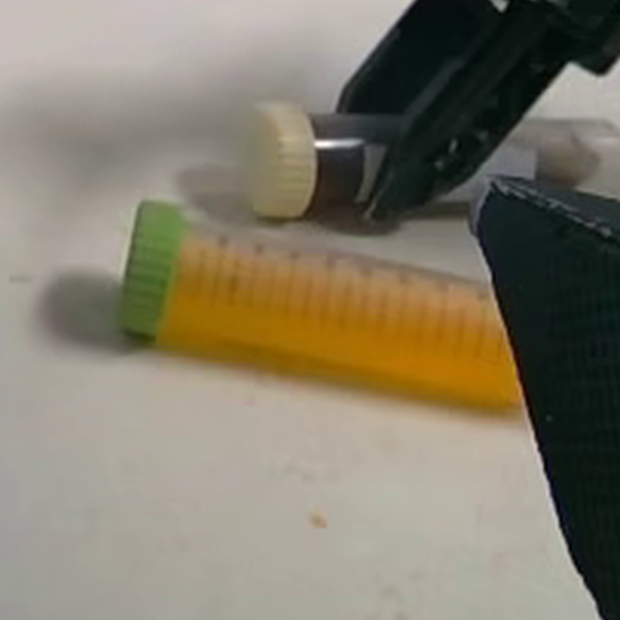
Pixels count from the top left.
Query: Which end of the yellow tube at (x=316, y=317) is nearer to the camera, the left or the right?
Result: left
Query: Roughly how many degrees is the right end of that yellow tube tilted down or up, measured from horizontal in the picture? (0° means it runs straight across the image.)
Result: 12 degrees down
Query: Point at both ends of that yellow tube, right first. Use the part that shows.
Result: (x=529, y=362) and (x=122, y=277)
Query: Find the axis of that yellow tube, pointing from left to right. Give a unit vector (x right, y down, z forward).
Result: (0.97, 0.19, 0.16)
